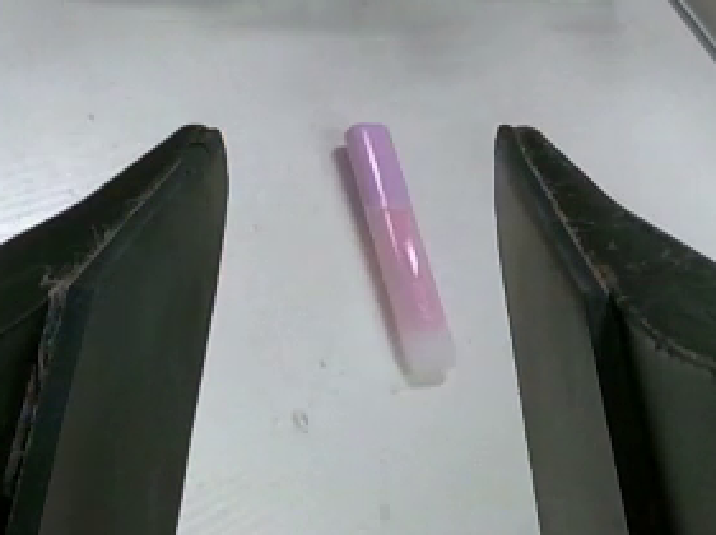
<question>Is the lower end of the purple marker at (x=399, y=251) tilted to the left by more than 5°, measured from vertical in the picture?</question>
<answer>no</answer>
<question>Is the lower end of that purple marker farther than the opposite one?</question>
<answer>no</answer>
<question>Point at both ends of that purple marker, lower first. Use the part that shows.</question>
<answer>(x=435, y=384) and (x=365, y=123)</answer>
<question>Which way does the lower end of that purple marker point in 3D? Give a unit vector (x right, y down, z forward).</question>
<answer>[0.24, 0.93, -0.29]</answer>
